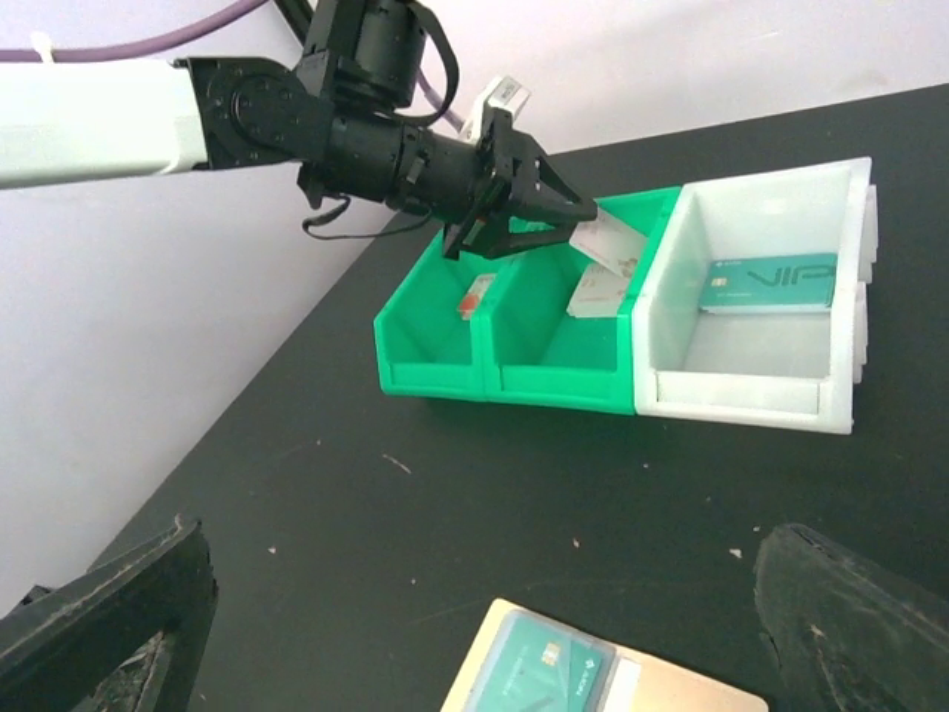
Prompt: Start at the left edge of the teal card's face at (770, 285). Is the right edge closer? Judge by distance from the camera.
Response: Yes

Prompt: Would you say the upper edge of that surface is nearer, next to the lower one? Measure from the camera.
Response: No

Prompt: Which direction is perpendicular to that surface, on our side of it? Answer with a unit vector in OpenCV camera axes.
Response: x=-0.44, y=-0.64, z=-0.63

